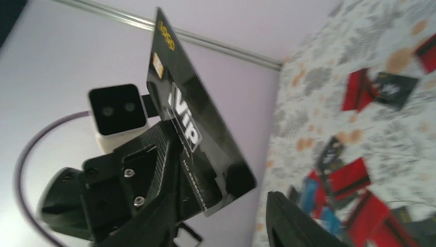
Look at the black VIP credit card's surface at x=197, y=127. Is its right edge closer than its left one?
Yep
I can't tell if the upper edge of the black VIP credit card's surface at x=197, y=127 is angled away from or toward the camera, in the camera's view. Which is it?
Toward
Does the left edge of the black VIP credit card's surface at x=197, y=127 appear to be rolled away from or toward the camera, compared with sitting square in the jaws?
Away
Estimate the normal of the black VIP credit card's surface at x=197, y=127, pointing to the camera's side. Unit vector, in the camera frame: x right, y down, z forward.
[-0.82, 0.23, -0.53]
